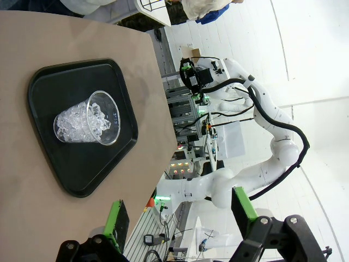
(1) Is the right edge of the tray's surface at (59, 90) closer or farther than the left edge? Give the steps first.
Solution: Normal (right, down, forward): (0.95, -0.12, -0.29)
Result: farther
